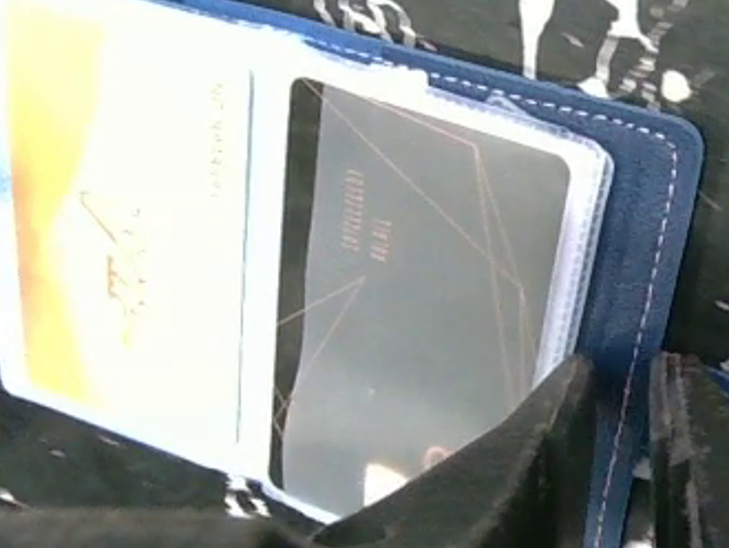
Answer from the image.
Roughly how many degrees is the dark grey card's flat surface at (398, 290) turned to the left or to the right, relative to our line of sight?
to the left by 33°
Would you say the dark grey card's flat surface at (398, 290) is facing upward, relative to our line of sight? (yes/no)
no
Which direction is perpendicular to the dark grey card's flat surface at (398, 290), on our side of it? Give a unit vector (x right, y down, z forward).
(-0.55, 0.28, -0.78)
